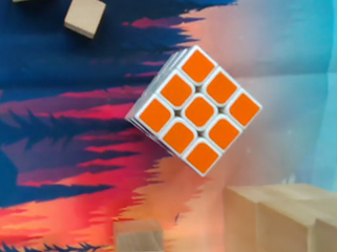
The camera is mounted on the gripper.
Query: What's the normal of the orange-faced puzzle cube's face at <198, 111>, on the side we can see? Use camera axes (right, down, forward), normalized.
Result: [0.20, 0.05, -0.98]
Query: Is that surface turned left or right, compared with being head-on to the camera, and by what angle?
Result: 15° right
